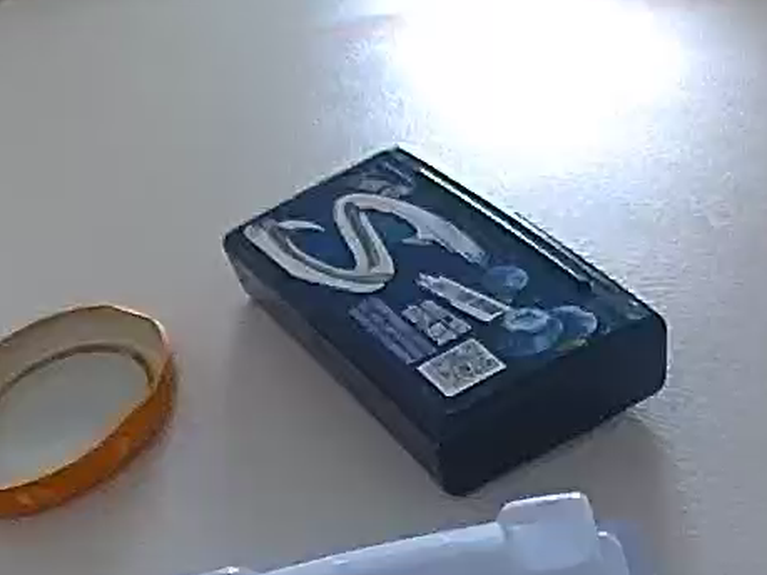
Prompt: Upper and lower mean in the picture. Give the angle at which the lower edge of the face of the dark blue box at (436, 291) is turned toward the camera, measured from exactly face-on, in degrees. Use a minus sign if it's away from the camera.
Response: 50

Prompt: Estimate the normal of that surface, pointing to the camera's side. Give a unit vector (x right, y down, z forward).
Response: (-0.23, -0.75, -0.62)

